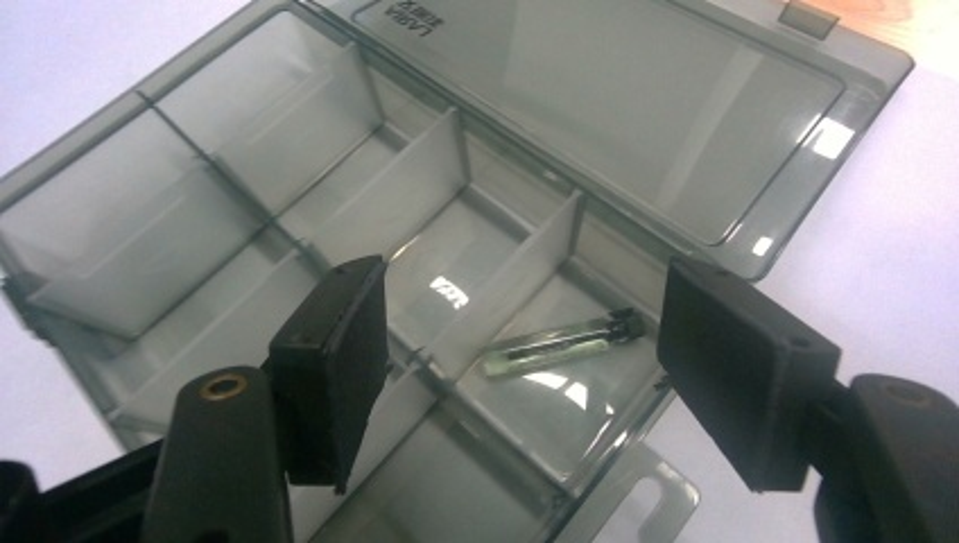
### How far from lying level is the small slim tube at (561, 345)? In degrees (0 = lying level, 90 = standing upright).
1°.

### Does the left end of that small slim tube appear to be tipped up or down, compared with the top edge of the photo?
Down.

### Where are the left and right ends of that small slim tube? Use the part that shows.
(479, 368) and (646, 321)

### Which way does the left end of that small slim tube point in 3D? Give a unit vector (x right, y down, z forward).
(-0.96, 0.26, -0.03)

